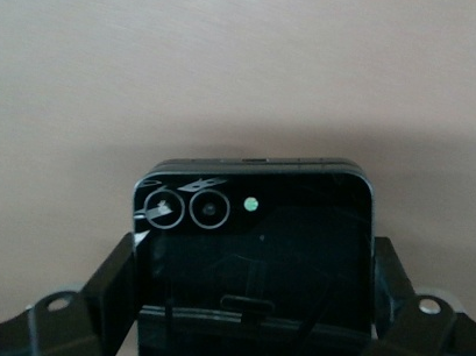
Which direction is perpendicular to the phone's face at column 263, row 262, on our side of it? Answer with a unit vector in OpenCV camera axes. x=-0.10, y=0.24, z=-0.97
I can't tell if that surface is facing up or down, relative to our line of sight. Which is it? Down.
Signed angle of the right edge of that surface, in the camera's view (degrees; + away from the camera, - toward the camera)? -3
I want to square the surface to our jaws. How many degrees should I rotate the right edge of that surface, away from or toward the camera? 0 degrees.
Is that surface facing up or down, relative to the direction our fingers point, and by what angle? Up by 3 degrees.
